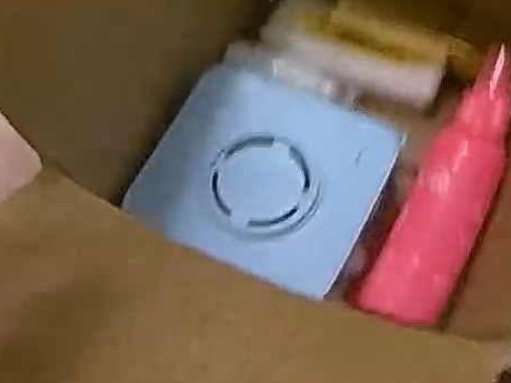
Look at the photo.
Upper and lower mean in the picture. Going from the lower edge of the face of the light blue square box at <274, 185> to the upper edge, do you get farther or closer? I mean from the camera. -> farther
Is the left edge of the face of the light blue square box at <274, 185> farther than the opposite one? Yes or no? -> yes
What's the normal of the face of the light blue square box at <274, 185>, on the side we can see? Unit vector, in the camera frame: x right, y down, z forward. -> [-0.20, -0.19, -0.96]
